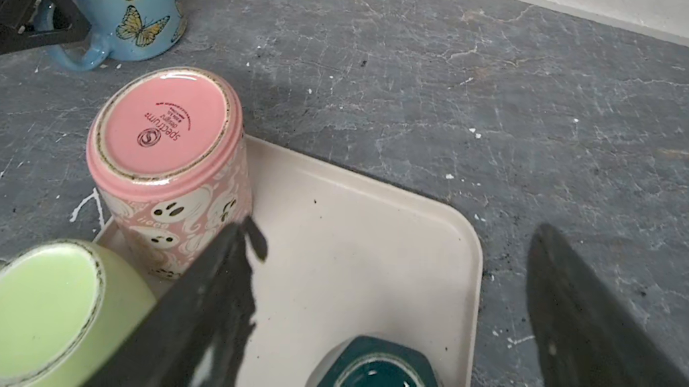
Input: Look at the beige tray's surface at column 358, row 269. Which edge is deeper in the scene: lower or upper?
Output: Upper.
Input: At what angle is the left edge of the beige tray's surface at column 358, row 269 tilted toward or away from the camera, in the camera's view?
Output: Toward by 2°.
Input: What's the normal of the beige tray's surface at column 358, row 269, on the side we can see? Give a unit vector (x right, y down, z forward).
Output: (0.02, -0.45, -0.89)
